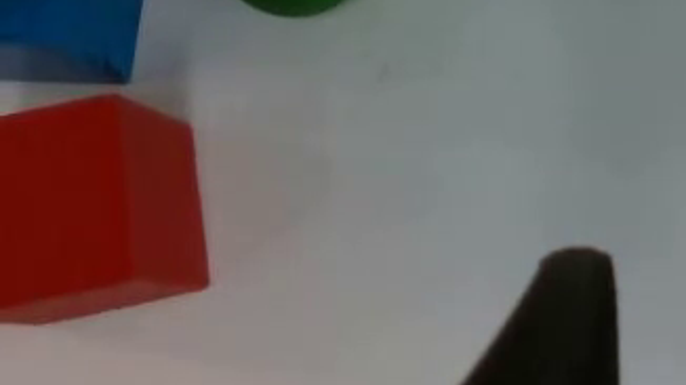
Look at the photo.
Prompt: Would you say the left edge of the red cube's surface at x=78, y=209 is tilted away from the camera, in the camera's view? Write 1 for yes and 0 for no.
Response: 1

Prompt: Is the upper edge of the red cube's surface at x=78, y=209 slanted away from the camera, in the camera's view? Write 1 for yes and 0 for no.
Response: 1

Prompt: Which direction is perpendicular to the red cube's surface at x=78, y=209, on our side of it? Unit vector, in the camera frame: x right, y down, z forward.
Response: x=-0.23, y=-0.17, z=-0.96

